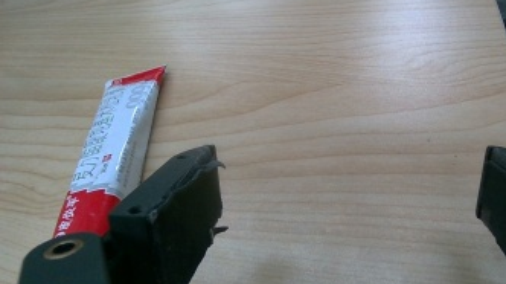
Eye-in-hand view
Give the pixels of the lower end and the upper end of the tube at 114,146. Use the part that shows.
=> 81,240 and 144,59
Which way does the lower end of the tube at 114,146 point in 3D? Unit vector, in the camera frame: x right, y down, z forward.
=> x=0.05, y=0.68, z=-0.73
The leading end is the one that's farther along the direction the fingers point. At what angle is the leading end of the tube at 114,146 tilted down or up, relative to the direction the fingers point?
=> Up by 27 degrees.
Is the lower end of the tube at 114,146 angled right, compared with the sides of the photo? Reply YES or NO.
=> NO
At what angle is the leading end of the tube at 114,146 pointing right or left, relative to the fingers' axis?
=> Left by 13 degrees.
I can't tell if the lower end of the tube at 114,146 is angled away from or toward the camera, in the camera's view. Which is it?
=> Toward the camera.
